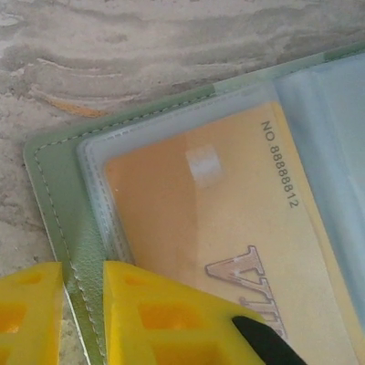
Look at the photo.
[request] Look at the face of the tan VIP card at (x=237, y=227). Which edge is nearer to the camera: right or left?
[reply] the left edge
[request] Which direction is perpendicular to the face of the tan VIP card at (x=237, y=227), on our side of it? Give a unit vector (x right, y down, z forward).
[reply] [0.40, 0.01, -0.92]
